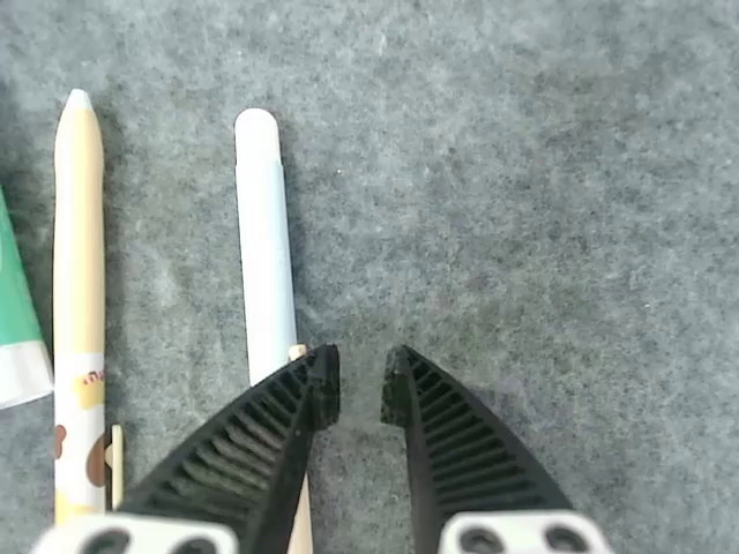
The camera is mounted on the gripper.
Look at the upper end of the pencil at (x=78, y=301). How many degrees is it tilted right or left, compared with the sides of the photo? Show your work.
Ends: upper (x=81, y=89); lower (x=77, y=519)
Result: right by 1°
